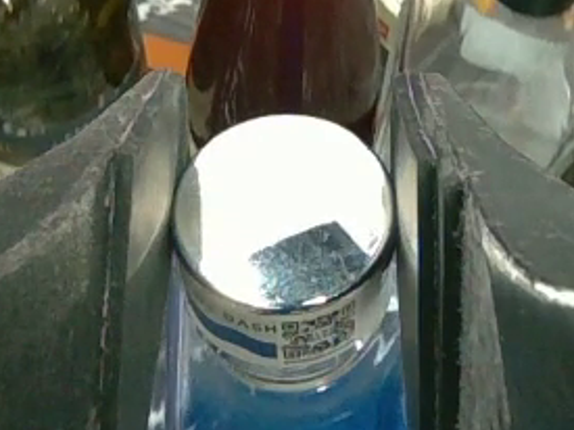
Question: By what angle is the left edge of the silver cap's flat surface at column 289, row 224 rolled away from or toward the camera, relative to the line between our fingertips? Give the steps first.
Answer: Normal (right, down, forward): [0.06, -0.42, -0.91]
Line between the fingertips: [1.00, 0.00, -0.05]
Result: 6° toward

